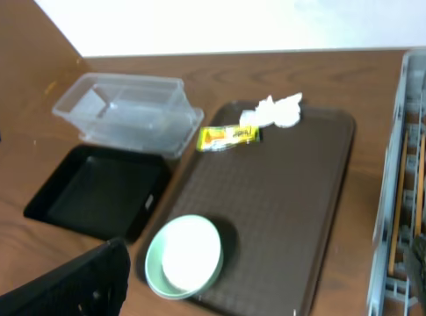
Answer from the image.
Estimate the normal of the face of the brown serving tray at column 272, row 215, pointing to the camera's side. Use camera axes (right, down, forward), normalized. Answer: (-0.37, -0.58, -0.73)
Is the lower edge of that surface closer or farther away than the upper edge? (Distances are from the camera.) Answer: Closer.
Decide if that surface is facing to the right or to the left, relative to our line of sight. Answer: Left.
